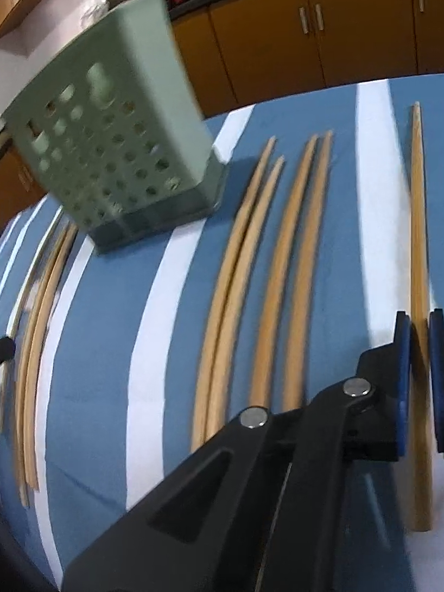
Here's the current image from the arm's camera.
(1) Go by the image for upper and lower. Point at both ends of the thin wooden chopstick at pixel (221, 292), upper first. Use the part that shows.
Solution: (273, 137) and (197, 452)
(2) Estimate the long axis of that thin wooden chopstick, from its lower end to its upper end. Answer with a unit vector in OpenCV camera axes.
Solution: x=0.23, y=-0.85, z=0.47
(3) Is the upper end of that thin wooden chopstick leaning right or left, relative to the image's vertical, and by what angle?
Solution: right by 14 degrees
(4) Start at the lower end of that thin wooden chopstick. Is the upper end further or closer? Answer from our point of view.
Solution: further
